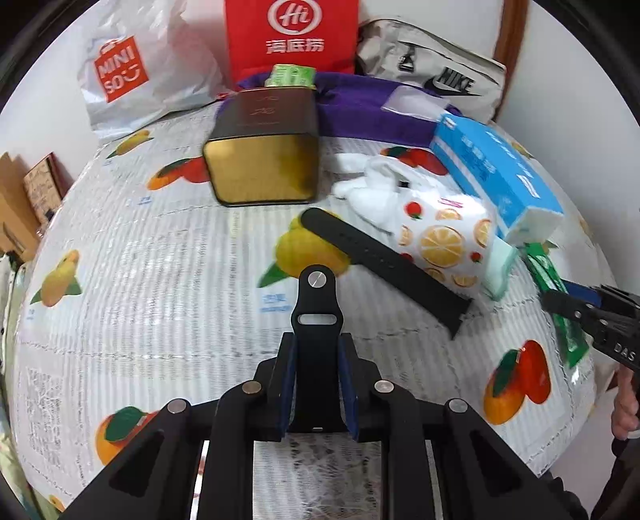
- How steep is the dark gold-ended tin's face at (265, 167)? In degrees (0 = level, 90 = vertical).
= 89°
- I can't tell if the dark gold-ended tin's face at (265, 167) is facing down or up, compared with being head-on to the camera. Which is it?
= down
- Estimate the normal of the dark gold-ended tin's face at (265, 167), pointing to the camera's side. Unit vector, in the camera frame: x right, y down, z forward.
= (0.06, 0.83, -0.55)
